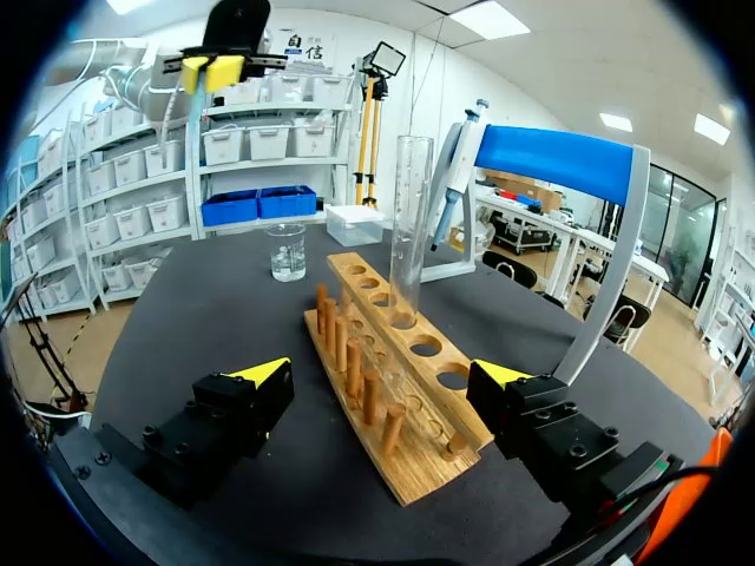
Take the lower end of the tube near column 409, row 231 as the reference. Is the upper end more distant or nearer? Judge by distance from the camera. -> Nearer
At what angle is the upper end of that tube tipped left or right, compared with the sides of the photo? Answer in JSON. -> {"direction": "right", "degrees": 4}
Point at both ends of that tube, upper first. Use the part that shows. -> column 415, row 136 and column 400, row 327
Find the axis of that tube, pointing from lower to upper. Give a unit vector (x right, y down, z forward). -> [0.02, -0.86, -0.51]
